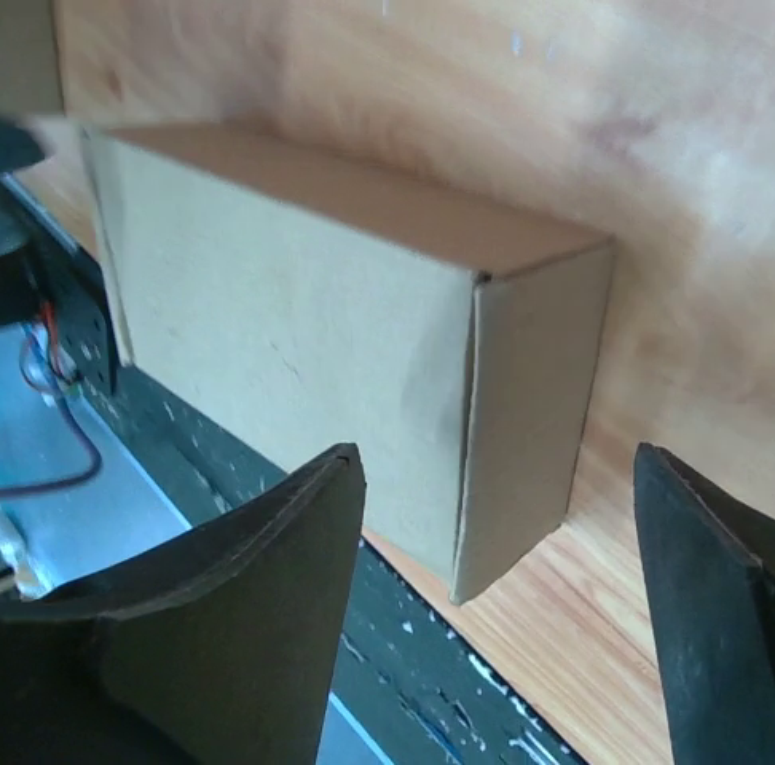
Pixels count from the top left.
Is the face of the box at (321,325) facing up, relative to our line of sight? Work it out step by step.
Normal (right, down, forward): [-0.72, 0.34, -0.60]
Result: no
